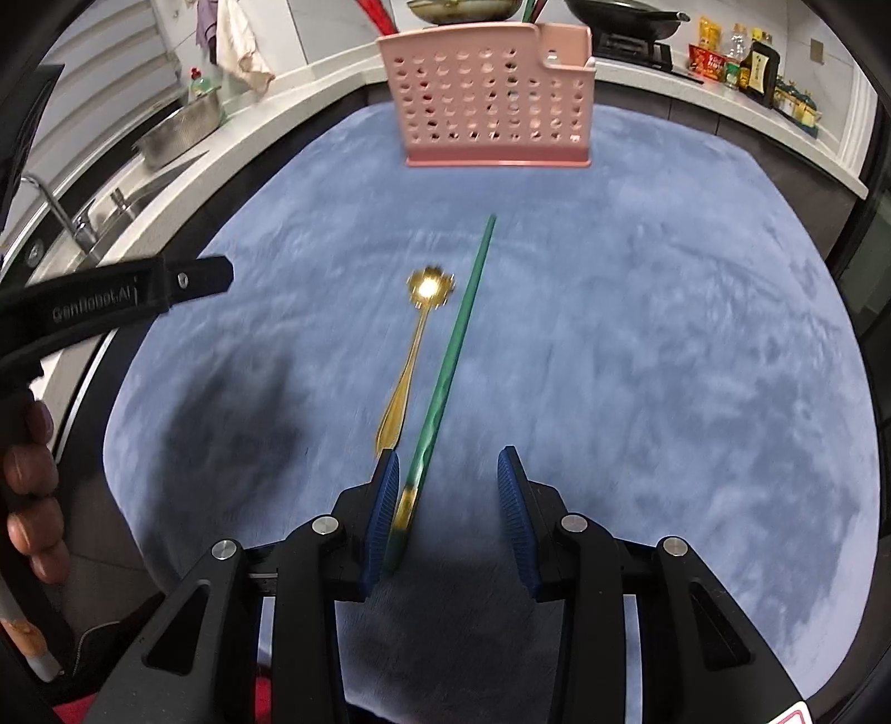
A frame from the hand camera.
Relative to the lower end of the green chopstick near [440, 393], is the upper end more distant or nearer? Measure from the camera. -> more distant
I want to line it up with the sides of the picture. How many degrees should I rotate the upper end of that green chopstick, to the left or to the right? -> turn it 16 degrees left
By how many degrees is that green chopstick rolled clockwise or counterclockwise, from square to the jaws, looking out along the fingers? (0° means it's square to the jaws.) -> 19 degrees CW
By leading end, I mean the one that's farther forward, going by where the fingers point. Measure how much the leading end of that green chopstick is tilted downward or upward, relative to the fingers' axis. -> 48 degrees up
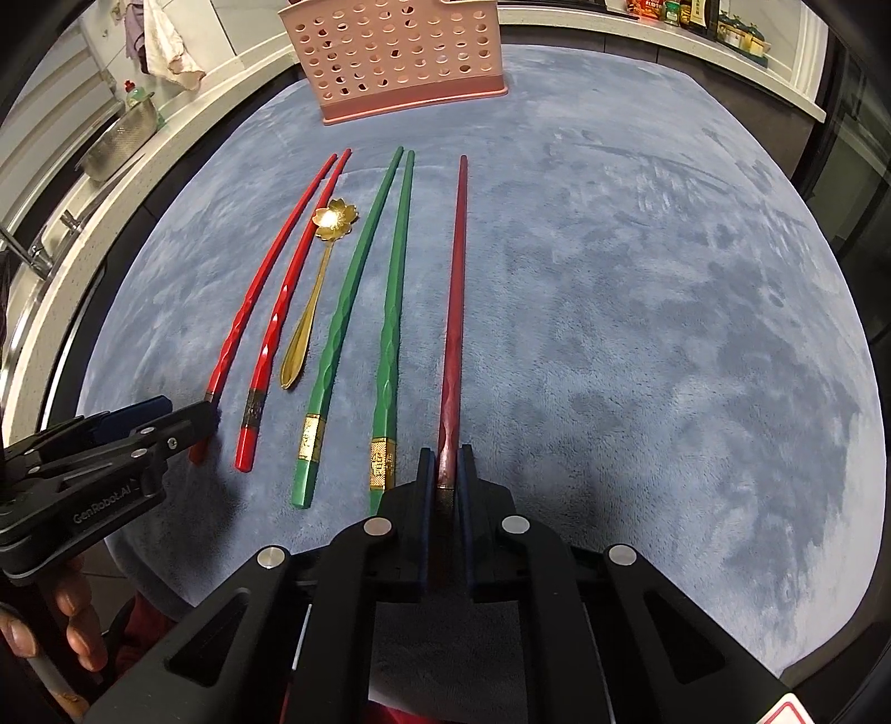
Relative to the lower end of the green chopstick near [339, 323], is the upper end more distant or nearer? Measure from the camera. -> more distant
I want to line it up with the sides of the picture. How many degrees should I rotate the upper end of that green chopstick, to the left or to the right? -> turn it 16 degrees left
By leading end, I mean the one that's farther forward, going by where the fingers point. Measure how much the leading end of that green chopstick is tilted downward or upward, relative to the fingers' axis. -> 53 degrees up
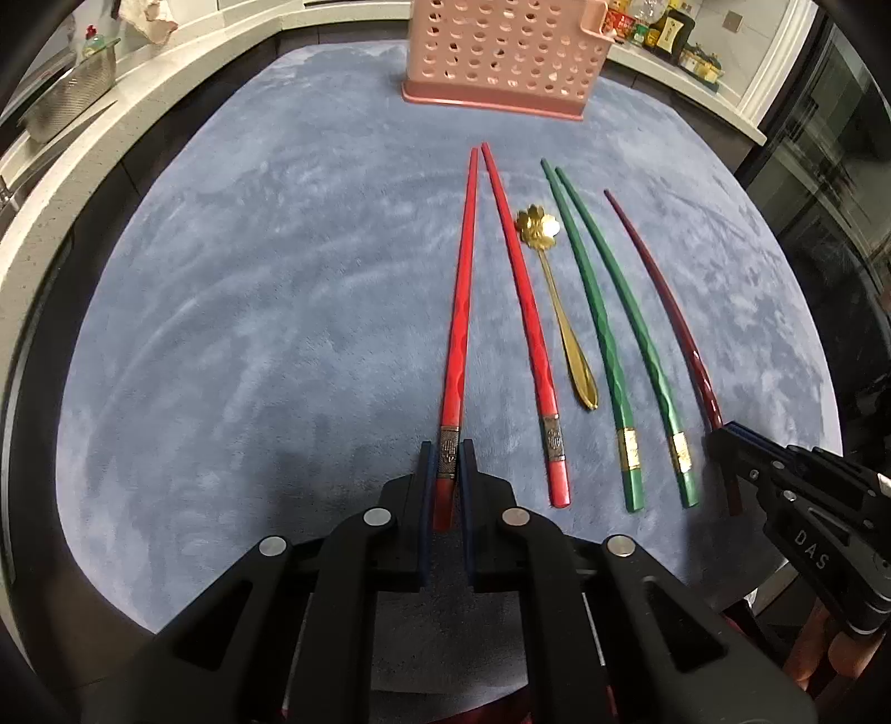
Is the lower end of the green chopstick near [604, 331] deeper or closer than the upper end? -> closer
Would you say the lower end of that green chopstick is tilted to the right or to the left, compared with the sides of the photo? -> right
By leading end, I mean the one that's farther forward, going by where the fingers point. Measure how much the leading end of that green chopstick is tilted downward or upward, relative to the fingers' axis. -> 52 degrees up
